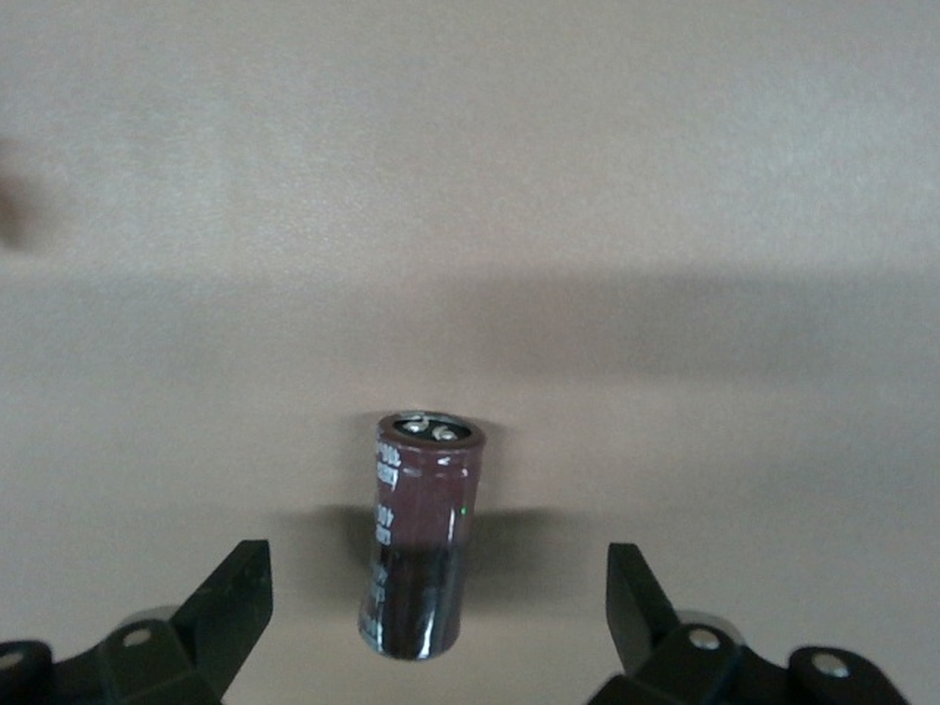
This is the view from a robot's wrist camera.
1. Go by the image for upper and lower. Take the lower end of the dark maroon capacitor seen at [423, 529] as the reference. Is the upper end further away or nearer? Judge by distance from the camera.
Nearer.
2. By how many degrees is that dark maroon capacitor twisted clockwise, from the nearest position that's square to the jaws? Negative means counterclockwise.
9
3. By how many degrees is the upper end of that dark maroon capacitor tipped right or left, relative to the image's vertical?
Right by 7 deg.
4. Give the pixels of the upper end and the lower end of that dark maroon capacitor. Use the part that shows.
[438, 413] and [407, 659]
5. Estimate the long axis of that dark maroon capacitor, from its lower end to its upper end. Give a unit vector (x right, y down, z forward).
(0.13, -0.98, -0.16)
